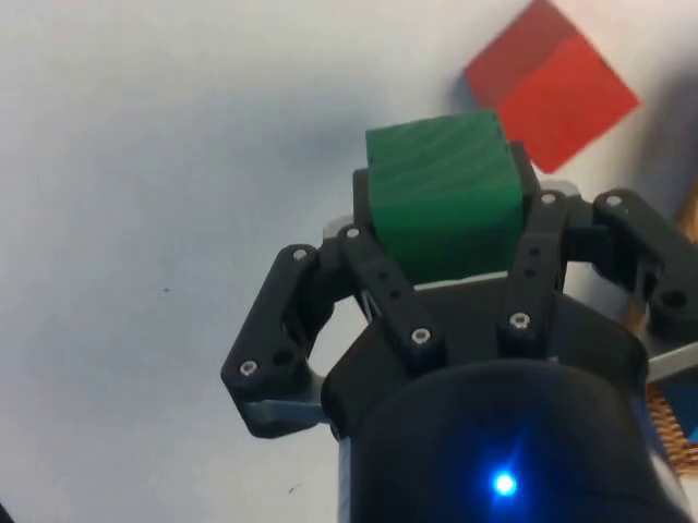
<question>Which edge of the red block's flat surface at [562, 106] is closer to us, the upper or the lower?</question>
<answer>upper</answer>
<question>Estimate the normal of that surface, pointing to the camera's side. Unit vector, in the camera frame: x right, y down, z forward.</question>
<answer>[0.07, 0.62, -0.78]</answer>
